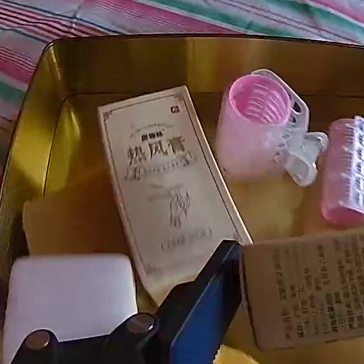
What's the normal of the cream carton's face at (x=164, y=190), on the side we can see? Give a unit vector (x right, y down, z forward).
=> (-0.03, -0.47, -0.88)
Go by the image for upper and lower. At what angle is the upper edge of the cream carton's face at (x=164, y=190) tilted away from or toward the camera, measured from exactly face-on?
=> 27° away
